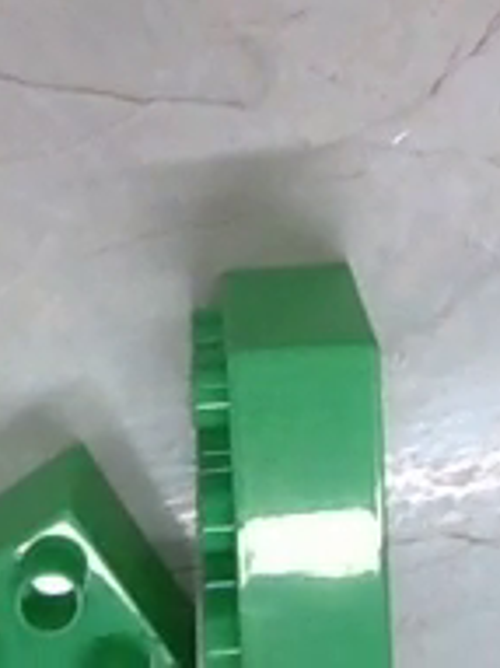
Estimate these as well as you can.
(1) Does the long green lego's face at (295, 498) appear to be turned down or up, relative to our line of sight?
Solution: down
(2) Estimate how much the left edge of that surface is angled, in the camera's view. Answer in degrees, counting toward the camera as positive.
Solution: 5
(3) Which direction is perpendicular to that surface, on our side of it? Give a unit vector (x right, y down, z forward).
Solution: x=0.05, y=0.34, z=-0.94
